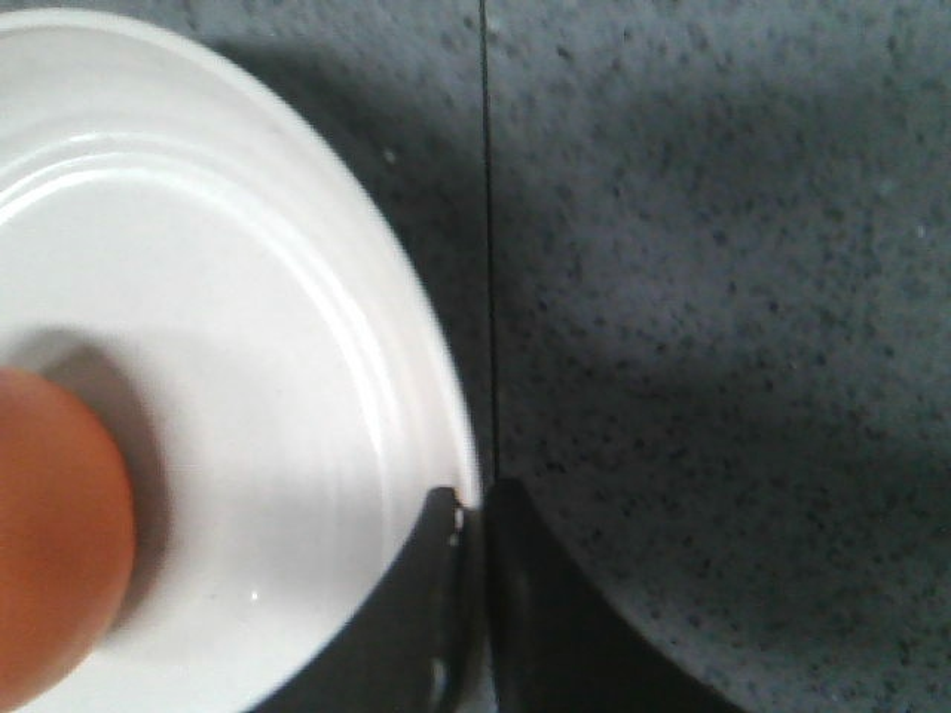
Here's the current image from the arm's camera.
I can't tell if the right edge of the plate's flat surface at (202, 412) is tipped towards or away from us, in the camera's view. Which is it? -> towards
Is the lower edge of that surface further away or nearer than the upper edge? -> further away
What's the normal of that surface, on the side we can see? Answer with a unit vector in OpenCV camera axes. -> [-0.21, 0.08, -0.97]
